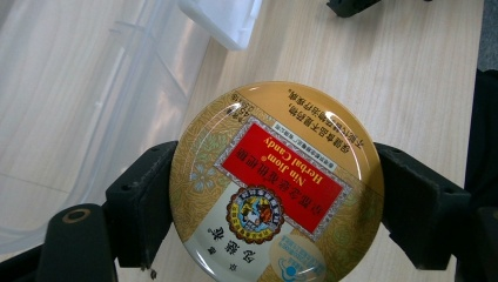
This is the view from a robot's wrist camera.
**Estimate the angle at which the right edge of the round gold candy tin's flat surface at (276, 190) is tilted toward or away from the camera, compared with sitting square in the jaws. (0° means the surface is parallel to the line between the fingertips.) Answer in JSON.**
{"direction": "none", "degrees": 0}

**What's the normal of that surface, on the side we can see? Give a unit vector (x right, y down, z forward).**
(0.00, -0.07, -1.00)

